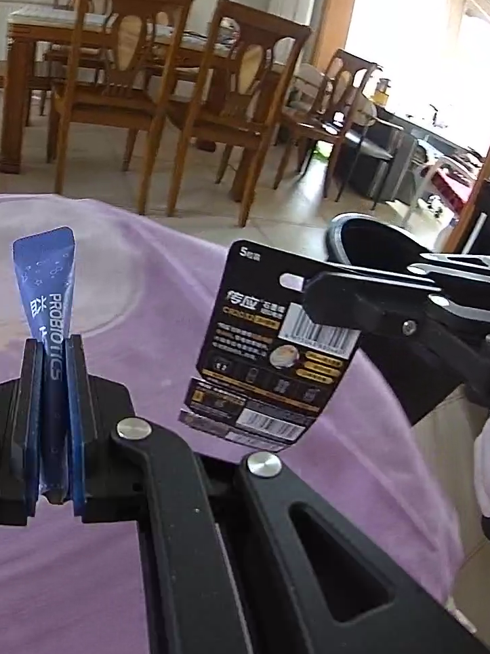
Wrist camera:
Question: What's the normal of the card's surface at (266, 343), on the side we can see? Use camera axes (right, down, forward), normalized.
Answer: (-0.15, 0.43, -0.89)

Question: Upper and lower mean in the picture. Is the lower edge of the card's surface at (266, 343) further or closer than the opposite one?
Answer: further

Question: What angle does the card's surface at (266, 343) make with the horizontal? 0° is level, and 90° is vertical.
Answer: 78 degrees

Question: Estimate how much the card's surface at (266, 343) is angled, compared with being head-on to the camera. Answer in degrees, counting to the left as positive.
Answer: 7

